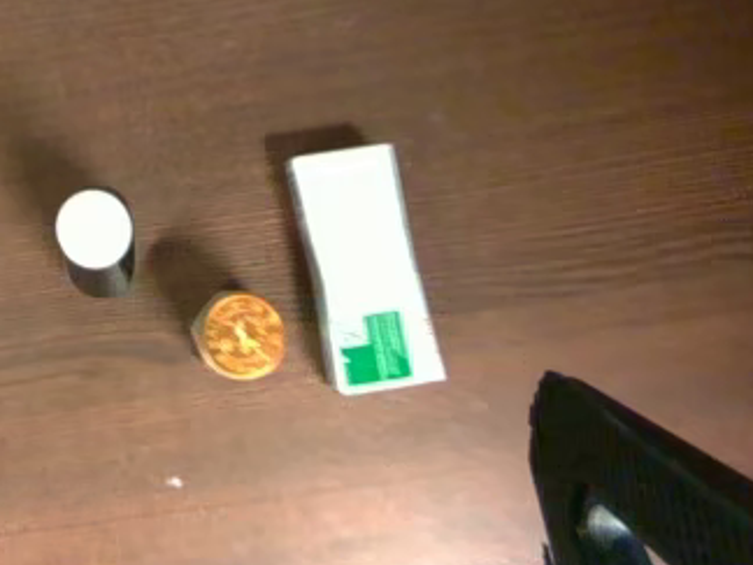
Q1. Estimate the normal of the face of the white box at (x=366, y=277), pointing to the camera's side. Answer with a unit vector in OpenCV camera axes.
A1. (0.28, -0.07, -0.96)

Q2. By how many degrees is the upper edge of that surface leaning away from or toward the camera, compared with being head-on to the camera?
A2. Away from the camera by 4 degrees

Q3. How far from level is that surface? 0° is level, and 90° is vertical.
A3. 2 degrees

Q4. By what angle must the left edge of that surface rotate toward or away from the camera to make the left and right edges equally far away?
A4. Turn it away from the camera by 15 degrees

